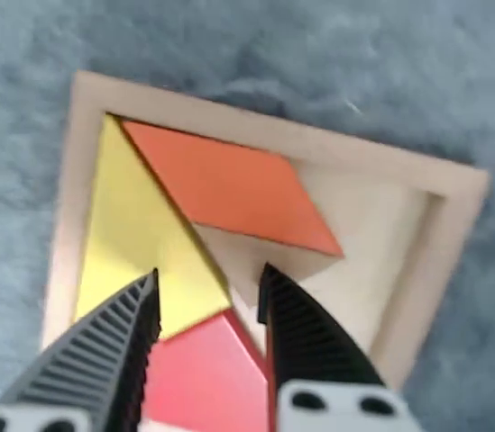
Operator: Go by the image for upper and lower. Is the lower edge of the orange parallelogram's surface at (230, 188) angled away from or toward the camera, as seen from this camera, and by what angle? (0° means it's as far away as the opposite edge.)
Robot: 11 degrees away
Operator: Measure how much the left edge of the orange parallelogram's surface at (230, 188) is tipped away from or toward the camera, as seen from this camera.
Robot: 0 degrees
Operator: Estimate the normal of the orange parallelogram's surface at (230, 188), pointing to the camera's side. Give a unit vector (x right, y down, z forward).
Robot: x=0.03, y=0.26, z=-0.97
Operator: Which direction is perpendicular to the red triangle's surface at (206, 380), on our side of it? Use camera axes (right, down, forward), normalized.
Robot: x=0.02, y=0.28, z=-0.96
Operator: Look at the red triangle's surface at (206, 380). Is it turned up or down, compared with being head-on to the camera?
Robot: Down
